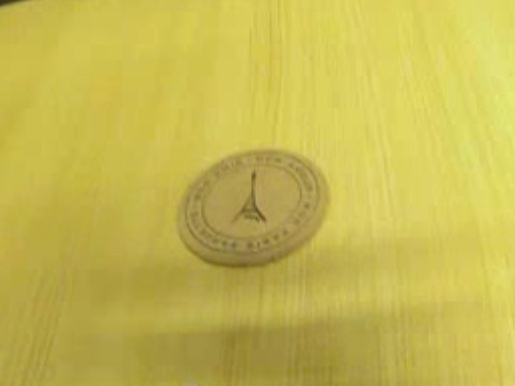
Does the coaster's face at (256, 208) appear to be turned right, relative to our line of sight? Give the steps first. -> Normal (right, down, forward): [-0.22, -0.63, -0.74]
Result: No
